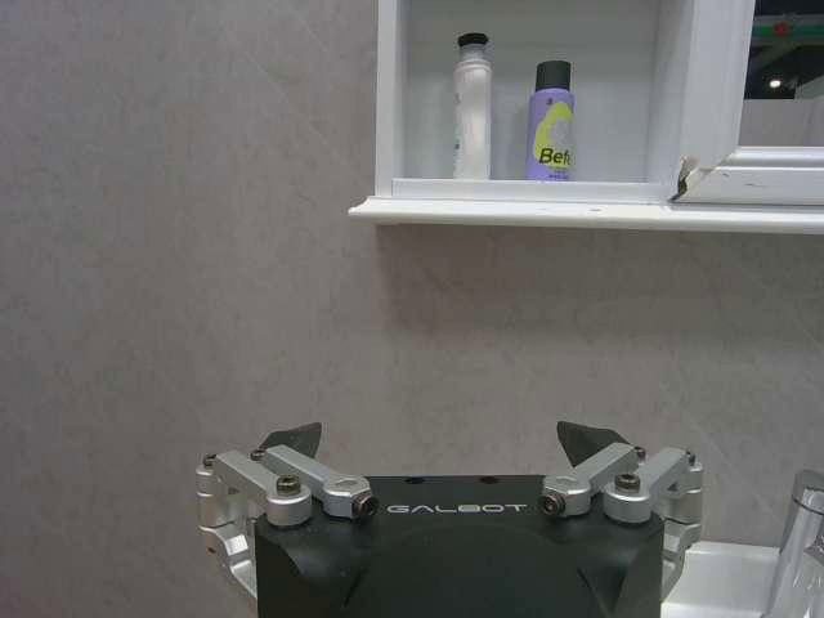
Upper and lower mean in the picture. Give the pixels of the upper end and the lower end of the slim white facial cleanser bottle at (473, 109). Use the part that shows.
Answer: (472, 33) and (474, 178)
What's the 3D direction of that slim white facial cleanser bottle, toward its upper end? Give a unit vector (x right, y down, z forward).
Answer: x=-0.02, y=-0.99, z=-0.11
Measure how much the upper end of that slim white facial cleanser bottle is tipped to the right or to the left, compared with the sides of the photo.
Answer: 0 degrees
